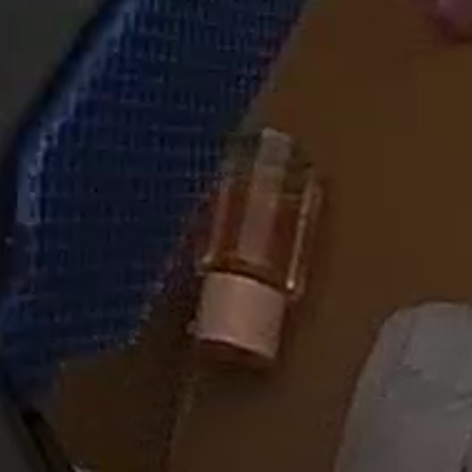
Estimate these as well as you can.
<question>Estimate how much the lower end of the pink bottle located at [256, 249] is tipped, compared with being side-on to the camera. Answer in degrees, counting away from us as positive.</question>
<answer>-24</answer>
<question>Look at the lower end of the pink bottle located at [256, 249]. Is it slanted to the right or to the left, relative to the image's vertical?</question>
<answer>left</answer>
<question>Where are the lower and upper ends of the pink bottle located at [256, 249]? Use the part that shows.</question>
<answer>[226, 366] and [288, 131]</answer>
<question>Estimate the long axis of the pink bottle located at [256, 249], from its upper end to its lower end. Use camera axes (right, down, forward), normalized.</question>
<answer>x=-0.28, y=0.87, z=-0.40</answer>
